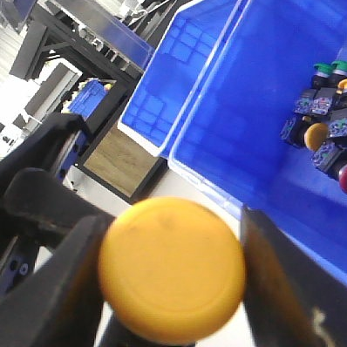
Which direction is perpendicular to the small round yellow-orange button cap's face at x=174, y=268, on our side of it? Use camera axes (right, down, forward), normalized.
[-0.01, -0.46, -0.89]
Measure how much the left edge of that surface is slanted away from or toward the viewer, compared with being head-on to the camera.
0°
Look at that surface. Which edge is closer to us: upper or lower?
The lower edge
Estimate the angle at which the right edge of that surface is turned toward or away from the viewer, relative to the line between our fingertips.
0°
